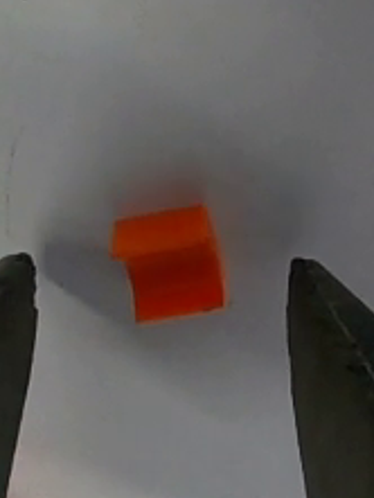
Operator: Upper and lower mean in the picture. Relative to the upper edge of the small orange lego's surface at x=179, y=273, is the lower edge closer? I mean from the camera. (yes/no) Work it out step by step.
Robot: Normal (right, down, forward): (-0.01, 0.26, -0.96)
Result: no
